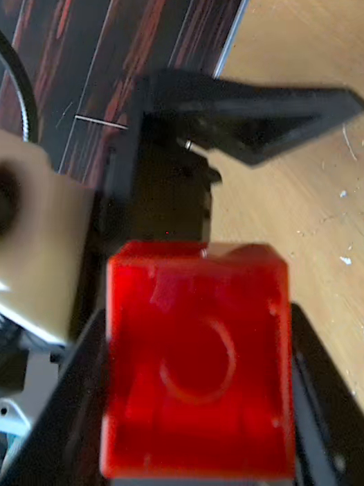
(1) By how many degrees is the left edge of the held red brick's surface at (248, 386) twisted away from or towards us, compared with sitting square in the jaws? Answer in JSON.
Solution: {"direction": "away", "degrees": 5}
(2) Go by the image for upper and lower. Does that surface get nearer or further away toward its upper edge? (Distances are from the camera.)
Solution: nearer
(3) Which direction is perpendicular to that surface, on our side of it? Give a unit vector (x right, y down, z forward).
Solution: x=-0.10, y=0.10, z=-0.99
